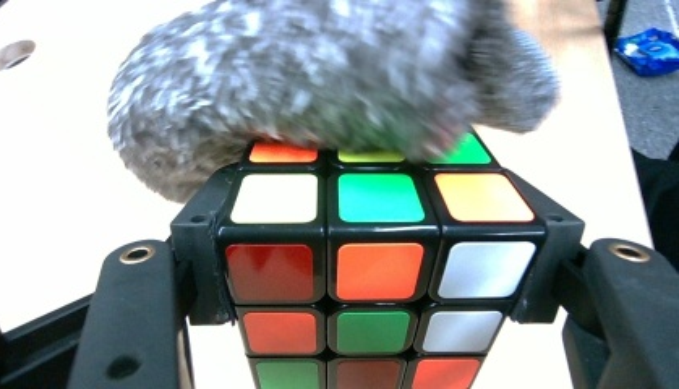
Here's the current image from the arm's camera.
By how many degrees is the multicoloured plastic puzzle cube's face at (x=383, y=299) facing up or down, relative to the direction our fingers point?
Down by 13°.

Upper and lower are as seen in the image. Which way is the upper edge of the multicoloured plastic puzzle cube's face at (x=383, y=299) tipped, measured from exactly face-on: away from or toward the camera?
Toward.

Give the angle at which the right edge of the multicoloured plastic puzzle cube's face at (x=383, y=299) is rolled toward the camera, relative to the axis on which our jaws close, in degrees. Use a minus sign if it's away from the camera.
-1

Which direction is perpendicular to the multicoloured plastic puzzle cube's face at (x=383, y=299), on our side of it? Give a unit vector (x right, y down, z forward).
(0.03, 0.51, -0.86)

